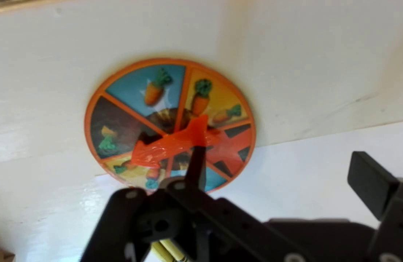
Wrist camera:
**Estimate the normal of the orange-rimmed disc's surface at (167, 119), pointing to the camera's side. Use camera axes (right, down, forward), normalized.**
x=0.01, y=0.53, z=-0.85

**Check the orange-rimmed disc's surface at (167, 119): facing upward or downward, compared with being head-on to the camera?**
down

